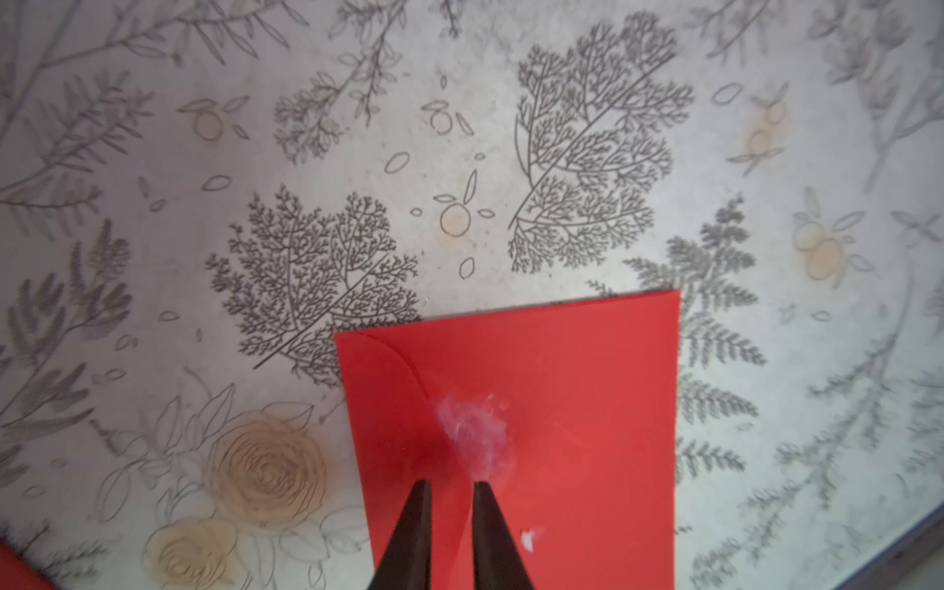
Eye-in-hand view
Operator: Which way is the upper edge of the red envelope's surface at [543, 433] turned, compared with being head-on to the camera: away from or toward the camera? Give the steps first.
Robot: Normal (right, down, forward): (0.10, 0.15, -0.98)
Result: toward
